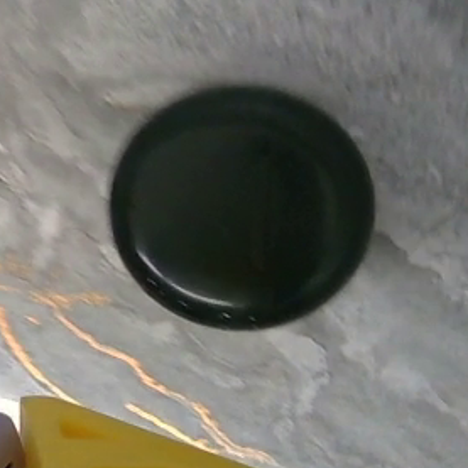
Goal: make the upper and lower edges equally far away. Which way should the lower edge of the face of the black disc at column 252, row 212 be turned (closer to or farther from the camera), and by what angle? turn it 6 deg closer to the camera
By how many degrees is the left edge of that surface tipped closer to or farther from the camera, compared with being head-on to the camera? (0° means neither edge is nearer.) 3 deg farther
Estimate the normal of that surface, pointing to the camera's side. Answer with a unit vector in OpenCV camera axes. [-0.07, 0.13, -0.99]
